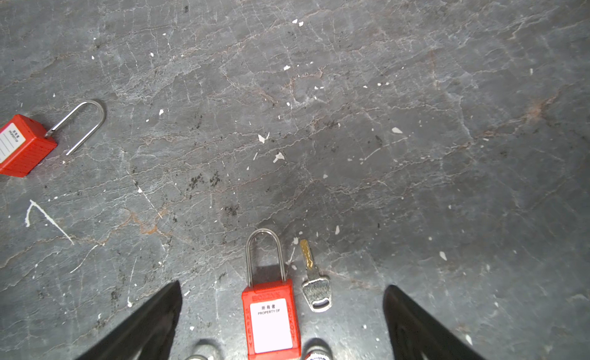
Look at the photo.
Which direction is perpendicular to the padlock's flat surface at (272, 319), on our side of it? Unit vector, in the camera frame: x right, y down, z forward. x=-0.04, y=-0.17, z=-0.98
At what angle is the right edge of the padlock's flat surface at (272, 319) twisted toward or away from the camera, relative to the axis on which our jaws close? 6° toward.
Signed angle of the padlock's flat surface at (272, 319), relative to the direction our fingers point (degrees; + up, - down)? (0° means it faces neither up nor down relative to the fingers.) 38
